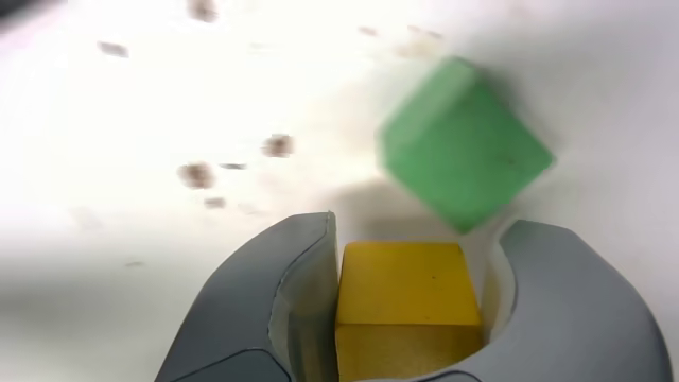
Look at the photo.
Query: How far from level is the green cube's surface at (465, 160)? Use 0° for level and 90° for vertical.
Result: 4°
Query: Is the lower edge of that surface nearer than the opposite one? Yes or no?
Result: No
